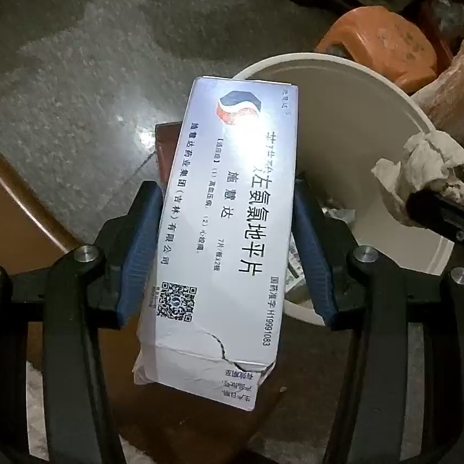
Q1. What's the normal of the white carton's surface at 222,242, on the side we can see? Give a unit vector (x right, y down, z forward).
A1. x=-0.09, y=-0.22, z=-0.97

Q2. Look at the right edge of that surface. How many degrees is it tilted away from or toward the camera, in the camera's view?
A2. 7 degrees toward

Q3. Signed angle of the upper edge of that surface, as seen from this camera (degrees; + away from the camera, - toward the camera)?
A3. 11

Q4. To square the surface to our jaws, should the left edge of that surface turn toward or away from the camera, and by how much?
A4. Turn it 7 degrees toward the camera

